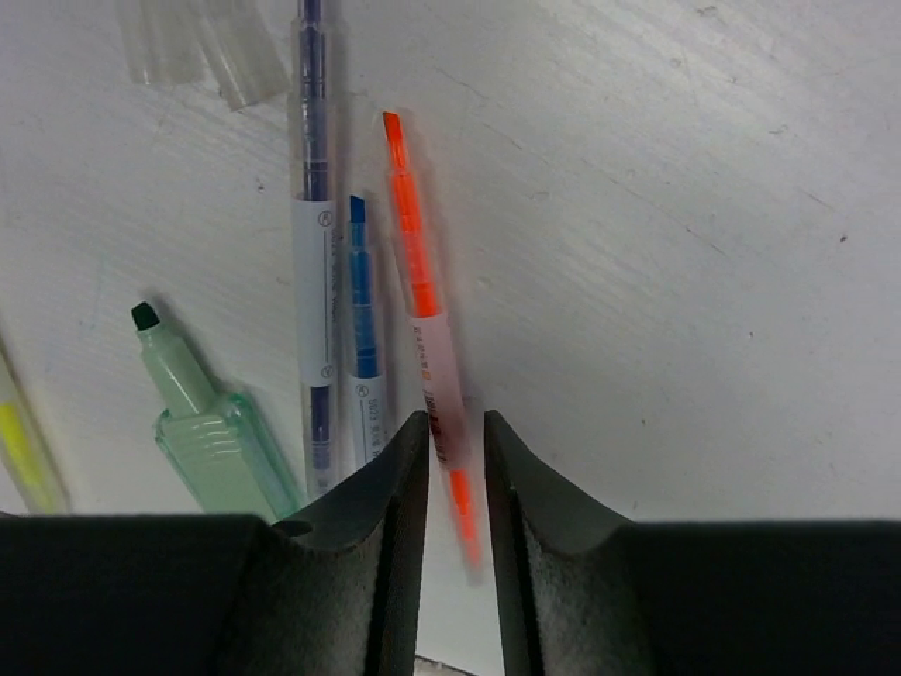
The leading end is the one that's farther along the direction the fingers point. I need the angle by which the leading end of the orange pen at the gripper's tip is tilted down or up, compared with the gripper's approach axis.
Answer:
up by 67 deg
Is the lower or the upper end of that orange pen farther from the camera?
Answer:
lower
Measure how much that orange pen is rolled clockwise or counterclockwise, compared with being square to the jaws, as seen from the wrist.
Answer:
counterclockwise by 9 deg
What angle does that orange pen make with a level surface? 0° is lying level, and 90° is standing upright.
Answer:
2 deg
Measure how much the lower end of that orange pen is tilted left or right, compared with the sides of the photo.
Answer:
right by 11 deg
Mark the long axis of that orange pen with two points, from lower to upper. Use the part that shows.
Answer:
<476, 566> and <389, 112>
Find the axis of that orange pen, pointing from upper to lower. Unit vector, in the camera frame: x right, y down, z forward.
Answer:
[0.15, 0.89, 0.43]
